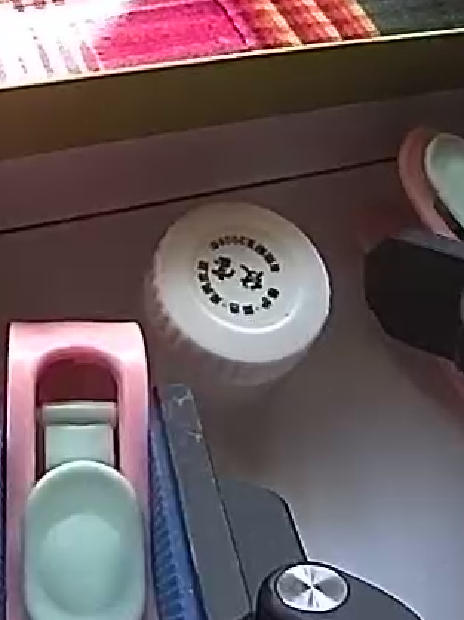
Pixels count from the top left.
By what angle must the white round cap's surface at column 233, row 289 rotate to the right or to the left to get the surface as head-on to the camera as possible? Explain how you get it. Normal (right, down, forward): (0.28, -0.44, -0.85)
Result: turn it to the left by 18°
